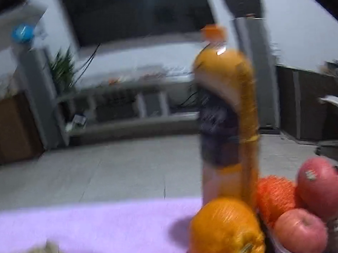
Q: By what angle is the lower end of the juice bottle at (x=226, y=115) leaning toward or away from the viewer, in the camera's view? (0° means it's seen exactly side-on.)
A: away from the viewer by 6°
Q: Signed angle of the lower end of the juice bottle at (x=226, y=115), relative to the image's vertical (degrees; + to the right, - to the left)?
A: 3
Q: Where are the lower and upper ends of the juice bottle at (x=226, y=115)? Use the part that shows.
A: (x=225, y=206) and (x=214, y=25)
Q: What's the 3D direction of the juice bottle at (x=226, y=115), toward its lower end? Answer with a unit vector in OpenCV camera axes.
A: [0.05, 0.99, 0.14]
